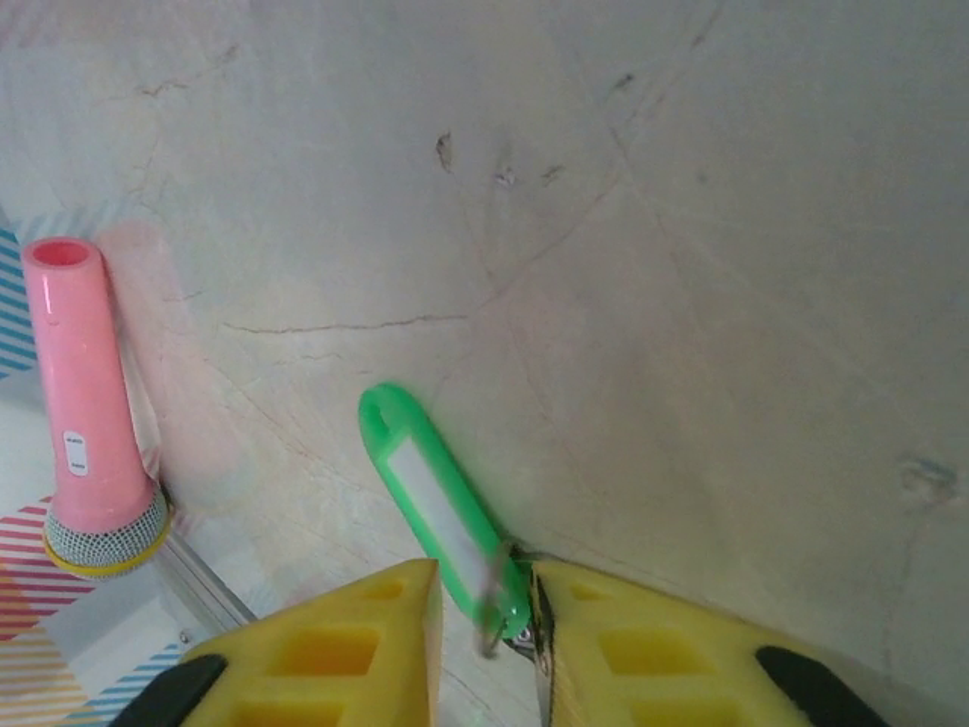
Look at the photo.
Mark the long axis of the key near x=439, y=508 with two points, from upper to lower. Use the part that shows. x=370, y=388 and x=515, y=637
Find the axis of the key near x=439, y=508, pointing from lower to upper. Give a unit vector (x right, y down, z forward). x=-0.52, y=-0.83, z=0.19
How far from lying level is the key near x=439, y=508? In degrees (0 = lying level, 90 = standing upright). 5 deg
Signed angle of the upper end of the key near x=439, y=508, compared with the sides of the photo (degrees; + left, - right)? 30
